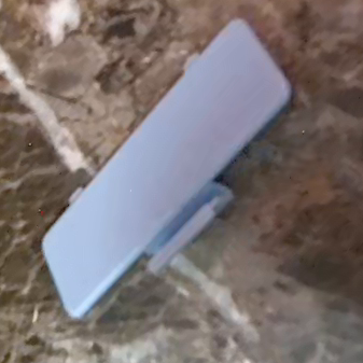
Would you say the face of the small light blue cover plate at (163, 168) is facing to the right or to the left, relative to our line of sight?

to the left

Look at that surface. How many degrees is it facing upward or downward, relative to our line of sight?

downward by 5 deg

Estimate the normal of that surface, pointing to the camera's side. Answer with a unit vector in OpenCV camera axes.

x=-0.49, y=0.08, z=-0.87

